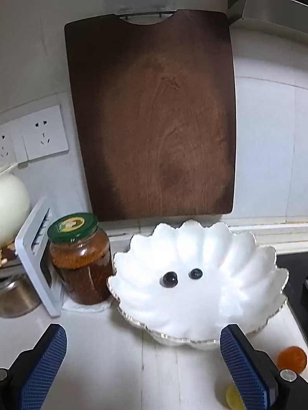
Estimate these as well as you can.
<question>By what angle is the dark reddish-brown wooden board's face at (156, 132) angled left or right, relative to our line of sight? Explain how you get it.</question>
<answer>Normal (right, down, forward): x=0.02, y=0.40, z=-0.92
Result: Right by 2°</answer>
